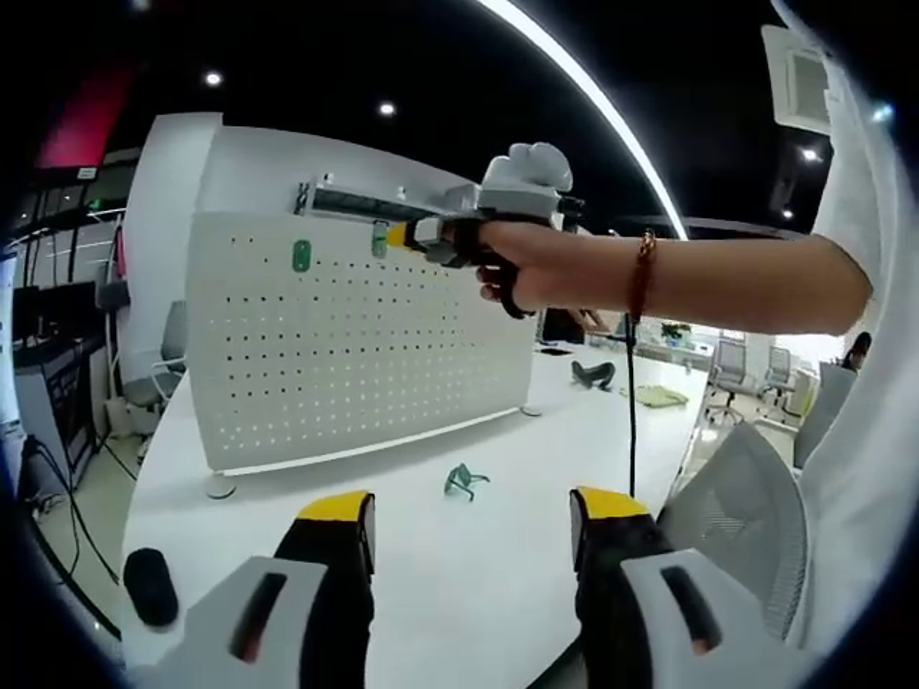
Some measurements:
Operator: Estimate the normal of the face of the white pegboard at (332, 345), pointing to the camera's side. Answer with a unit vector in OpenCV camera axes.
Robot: (0.65, 0.18, -0.74)
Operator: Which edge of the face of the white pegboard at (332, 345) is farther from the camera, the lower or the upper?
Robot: Lower
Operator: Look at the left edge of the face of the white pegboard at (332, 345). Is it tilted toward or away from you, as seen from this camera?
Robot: Toward
